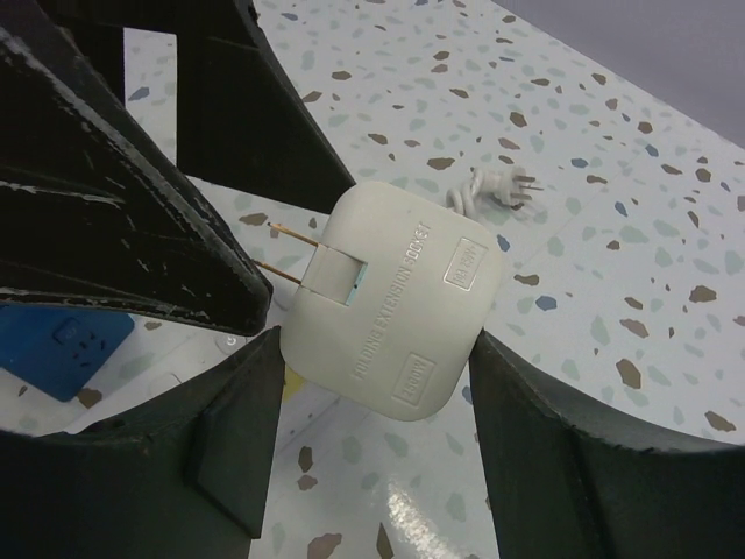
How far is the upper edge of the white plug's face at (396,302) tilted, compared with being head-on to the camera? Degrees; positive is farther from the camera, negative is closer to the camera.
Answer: 2
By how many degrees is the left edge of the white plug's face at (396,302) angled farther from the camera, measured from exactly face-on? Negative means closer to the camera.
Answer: 0
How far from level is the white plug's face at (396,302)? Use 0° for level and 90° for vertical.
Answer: 28°.
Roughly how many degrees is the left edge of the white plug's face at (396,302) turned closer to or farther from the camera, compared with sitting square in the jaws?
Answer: Farther by 1°.
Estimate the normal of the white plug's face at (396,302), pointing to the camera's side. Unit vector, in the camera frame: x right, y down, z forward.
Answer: x=-0.05, y=-0.08, z=-1.00
